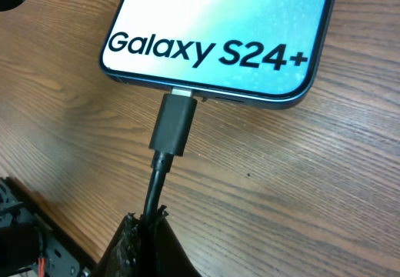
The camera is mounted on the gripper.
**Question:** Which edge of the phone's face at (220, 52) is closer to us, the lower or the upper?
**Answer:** lower

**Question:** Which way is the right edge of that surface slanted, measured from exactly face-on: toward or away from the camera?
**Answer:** toward

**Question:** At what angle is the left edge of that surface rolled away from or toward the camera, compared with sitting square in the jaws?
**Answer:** away by 21 degrees

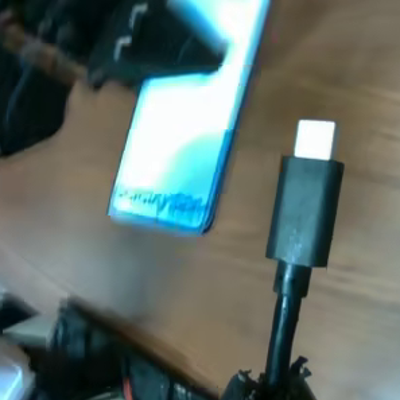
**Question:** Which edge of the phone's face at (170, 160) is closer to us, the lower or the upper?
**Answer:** lower

